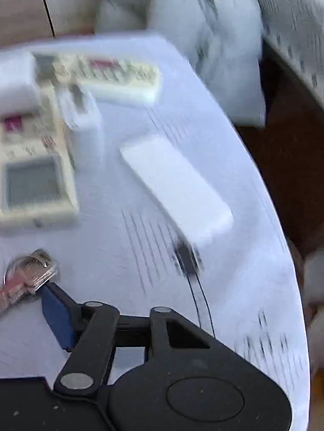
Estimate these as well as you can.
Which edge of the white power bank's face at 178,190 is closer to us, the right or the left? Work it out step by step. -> Normal (right, down, forward): (0.10, -0.55, -0.83)
Result: Left
